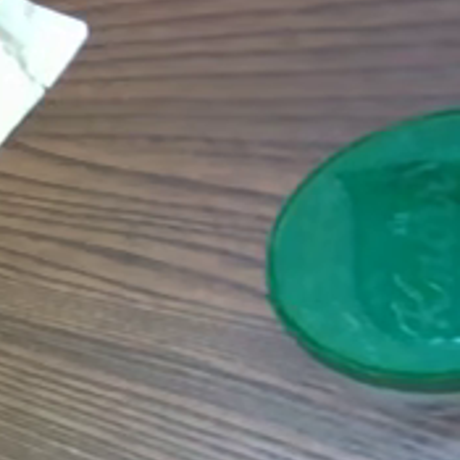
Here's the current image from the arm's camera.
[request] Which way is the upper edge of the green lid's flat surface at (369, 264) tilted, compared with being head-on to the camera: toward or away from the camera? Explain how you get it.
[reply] Normal (right, down, forward): (-0.18, -0.27, -0.94)
Result: away from the camera
